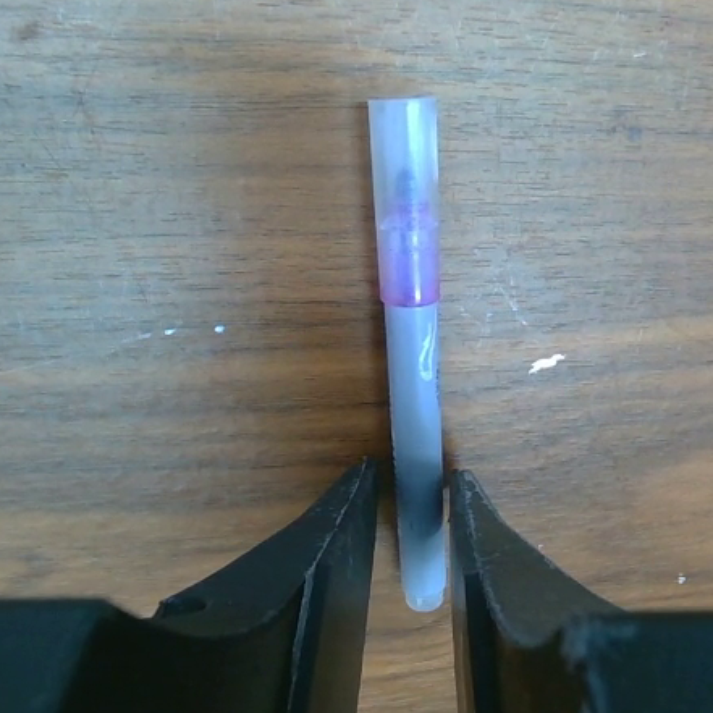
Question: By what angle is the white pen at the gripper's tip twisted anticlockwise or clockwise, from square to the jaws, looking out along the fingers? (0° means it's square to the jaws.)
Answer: 2° anticlockwise

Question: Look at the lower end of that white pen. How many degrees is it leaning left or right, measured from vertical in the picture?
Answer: 2° right

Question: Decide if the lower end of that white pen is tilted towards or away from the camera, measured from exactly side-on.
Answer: away from the camera

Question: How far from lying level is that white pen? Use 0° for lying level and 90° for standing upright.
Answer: 1°

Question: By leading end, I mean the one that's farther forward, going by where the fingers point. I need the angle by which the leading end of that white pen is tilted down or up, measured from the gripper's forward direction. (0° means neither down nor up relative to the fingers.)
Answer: 66° up

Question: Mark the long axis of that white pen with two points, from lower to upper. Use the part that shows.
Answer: (425, 610) and (403, 98)

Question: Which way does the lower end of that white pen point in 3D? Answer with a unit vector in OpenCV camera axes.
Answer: x=0.07, y=0.92, z=0.37

